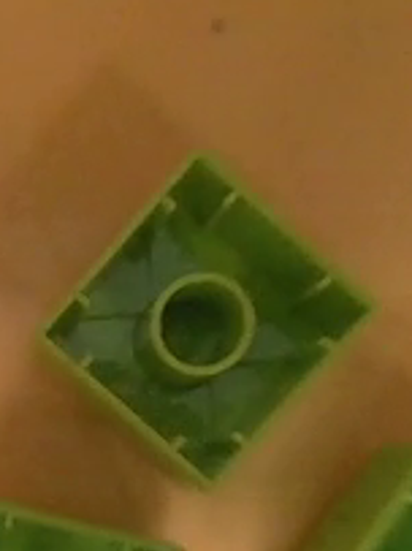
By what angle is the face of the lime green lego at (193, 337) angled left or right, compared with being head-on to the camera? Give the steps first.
Normal (right, down, forward): (0.14, -0.17, -0.98)
Result: Right by 8°.
